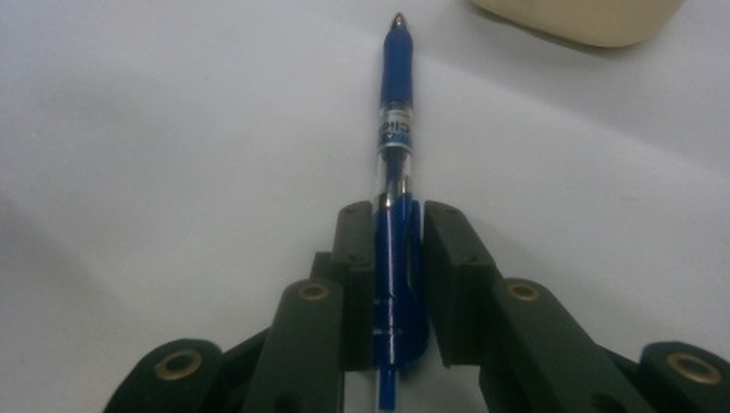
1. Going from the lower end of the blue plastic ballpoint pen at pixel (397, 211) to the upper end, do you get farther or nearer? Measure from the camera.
farther
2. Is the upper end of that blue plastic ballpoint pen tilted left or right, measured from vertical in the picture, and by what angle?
left by 1 degree
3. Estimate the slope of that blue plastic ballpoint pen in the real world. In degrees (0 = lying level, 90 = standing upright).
2 degrees
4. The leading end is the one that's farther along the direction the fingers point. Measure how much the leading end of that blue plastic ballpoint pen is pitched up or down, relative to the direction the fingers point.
up by 45 degrees
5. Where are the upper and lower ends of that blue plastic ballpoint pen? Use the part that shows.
(394, 14) and (400, 411)
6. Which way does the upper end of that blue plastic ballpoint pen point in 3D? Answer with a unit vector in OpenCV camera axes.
x=0.03, y=-0.89, z=0.45
